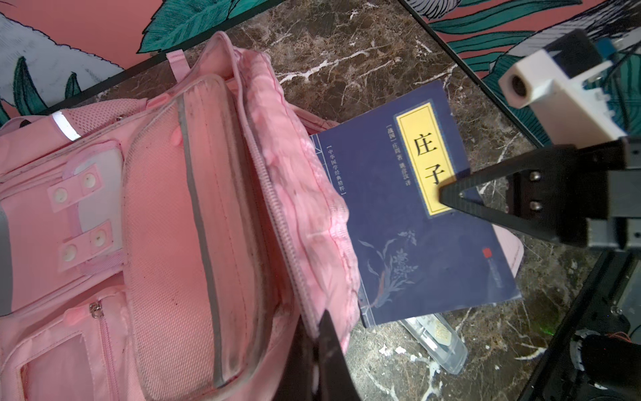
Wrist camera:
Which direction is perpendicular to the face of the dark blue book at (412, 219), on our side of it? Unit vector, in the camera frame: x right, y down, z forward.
x=-0.23, y=0.00, z=-0.97
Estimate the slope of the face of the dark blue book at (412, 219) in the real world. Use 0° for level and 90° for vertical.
27 degrees
